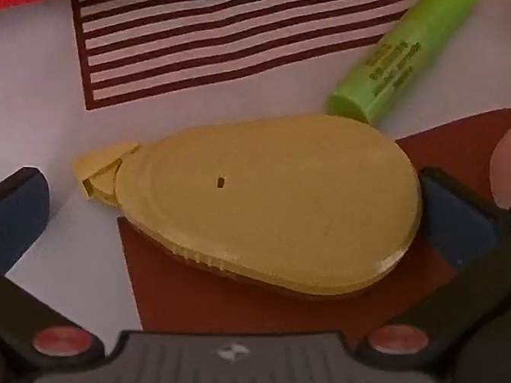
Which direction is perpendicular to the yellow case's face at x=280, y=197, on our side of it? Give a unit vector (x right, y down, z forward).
x=0.03, y=-0.44, z=-0.90

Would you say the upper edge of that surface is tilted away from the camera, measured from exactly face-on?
Yes

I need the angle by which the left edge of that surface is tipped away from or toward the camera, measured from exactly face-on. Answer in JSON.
{"direction": "toward", "degrees": 4}

